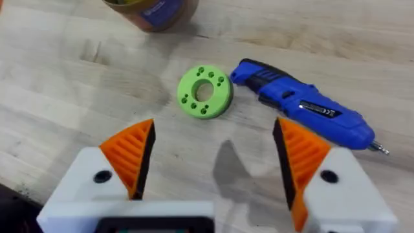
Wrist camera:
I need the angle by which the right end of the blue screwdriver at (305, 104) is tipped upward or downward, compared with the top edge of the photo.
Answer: Downward by 31 degrees.
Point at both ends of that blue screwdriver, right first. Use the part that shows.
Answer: (388, 155) and (237, 63)
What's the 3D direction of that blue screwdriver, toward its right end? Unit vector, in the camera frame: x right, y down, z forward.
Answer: x=0.75, y=0.56, z=-0.36
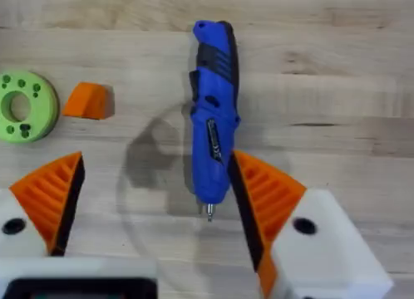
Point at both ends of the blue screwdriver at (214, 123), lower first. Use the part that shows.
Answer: (208, 221) and (219, 20)
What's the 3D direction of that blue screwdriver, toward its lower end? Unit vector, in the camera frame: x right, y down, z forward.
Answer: x=-0.05, y=1.00, z=0.01
